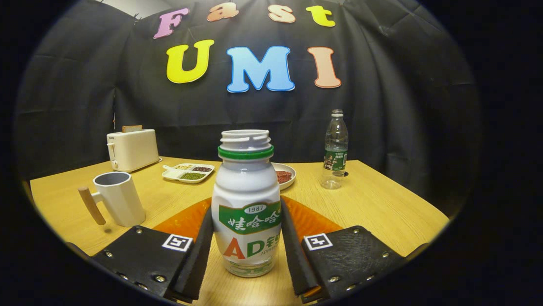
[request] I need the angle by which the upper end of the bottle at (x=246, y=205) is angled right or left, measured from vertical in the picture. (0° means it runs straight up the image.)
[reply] Left by 3 deg
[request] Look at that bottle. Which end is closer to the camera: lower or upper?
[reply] The upper end
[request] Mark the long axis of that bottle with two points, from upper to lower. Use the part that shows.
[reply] (x=243, y=129) and (x=251, y=277)
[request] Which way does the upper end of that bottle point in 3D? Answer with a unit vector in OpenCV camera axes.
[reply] x=-0.03, y=-1.00, z=-0.08
